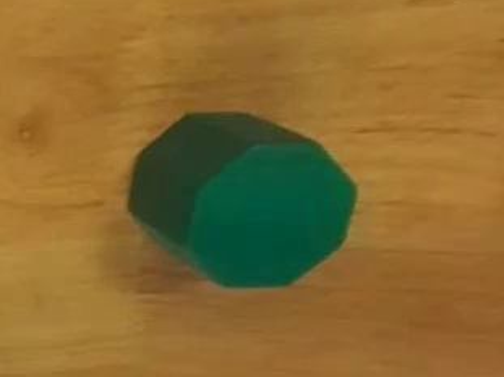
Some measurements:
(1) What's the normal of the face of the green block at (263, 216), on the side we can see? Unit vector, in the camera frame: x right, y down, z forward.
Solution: x=0.37, y=0.31, z=-0.88
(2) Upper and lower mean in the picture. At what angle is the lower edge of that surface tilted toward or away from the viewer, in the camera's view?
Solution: Away from the viewer by 21°.
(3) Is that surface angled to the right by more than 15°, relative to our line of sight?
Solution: Yep.
